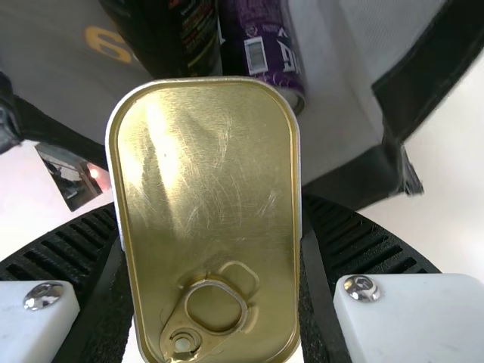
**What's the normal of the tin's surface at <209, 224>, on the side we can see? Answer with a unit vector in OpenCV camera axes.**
x=0.09, y=0.10, z=-0.99

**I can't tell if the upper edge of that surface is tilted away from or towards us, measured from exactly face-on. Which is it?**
towards us

